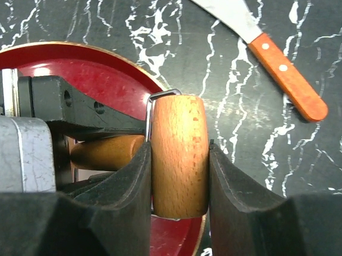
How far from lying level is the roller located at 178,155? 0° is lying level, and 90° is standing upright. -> 7°.
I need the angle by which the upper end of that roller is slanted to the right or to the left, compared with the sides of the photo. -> To the left by 1°.
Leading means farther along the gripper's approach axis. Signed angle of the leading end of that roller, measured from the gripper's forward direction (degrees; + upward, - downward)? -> 28
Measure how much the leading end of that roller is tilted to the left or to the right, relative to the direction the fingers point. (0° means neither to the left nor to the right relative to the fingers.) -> 0°.
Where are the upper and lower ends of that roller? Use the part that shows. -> 177,95 and 178,218
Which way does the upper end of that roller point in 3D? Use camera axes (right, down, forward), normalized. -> (0.00, -0.99, 0.16)
